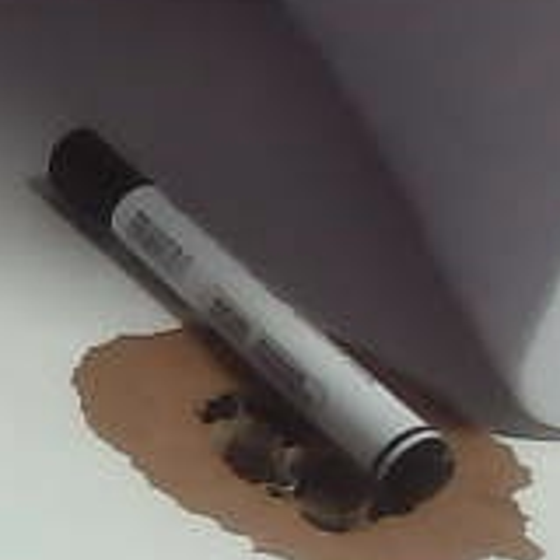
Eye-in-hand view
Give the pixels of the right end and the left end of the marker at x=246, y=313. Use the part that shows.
x=442, y=484 and x=55, y=146

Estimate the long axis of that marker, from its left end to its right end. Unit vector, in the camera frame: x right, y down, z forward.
(0.59, 0.52, -0.61)

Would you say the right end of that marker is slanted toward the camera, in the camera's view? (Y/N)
Y

